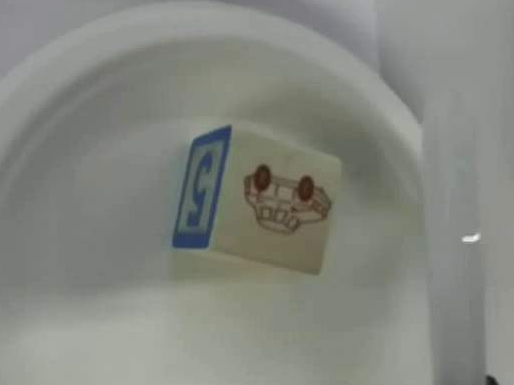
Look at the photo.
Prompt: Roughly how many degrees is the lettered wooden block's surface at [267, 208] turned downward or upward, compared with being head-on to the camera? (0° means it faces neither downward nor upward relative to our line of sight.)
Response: up by 3 deg

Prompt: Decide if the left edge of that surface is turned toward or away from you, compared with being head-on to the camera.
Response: toward

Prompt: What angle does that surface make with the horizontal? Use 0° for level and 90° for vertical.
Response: 9 deg

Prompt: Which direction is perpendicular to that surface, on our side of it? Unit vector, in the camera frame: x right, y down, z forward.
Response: [0.24, -0.07, -0.97]

